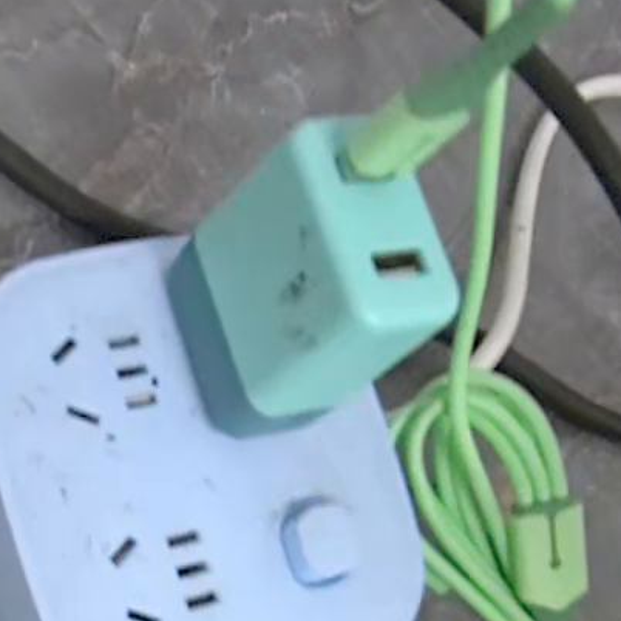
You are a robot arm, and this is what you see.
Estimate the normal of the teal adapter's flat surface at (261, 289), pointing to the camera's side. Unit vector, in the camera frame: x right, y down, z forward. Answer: x=-0.72, y=0.06, z=-0.69
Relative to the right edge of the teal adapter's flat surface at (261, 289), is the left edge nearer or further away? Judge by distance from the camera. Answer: Further away.
